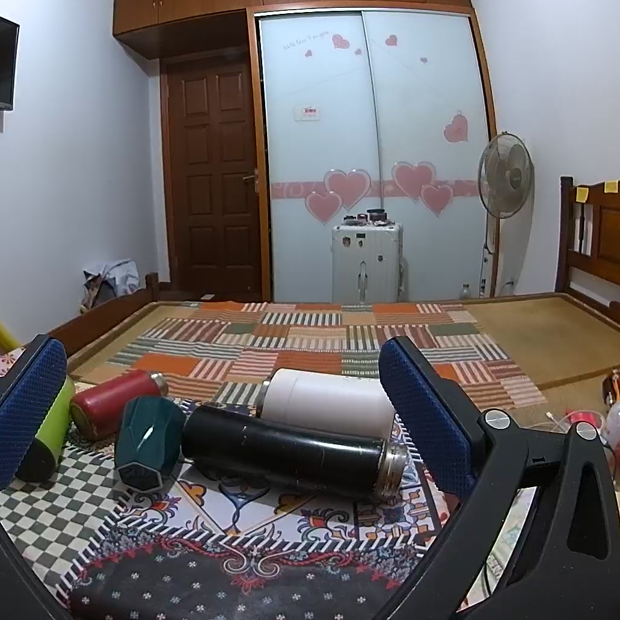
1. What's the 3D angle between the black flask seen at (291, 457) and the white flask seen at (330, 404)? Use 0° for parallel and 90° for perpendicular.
2 degrees
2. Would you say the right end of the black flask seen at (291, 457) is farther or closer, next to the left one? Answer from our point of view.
closer
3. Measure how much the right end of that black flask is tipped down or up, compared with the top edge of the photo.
13 degrees down
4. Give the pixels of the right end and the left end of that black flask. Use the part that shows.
(401, 477) and (183, 426)
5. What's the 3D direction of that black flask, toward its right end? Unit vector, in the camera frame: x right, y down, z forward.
(0.95, 0.09, -0.31)
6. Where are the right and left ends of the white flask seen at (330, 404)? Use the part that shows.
(395, 413) and (264, 391)
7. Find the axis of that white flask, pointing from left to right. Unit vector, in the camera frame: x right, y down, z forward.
(0.95, 0.11, -0.29)
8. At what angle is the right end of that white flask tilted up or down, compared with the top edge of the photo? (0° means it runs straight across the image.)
10 degrees down
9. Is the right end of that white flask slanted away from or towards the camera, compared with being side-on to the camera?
towards
